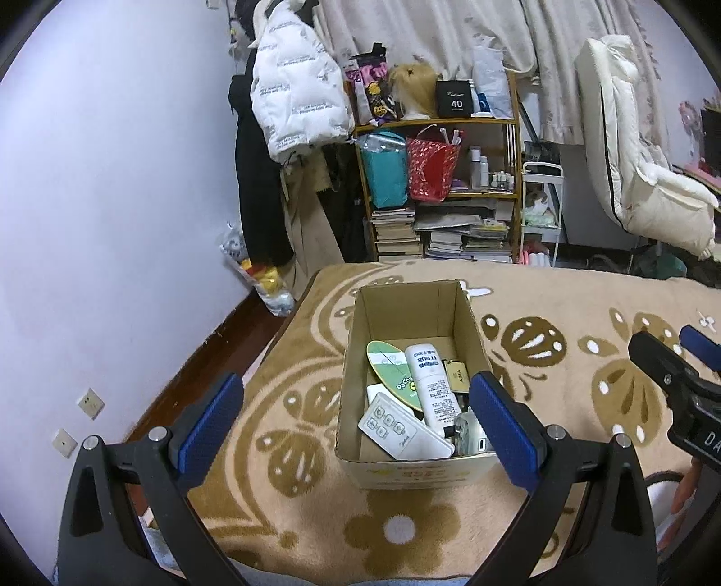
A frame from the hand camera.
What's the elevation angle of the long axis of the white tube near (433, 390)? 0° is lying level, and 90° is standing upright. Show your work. Ends: upper (417, 343); lower (448, 437)
Axis, lower to upper (right, down, forward): (-0.11, -0.58, 0.80)
Up: (-0.18, -0.83, -0.54)
Result: 4°
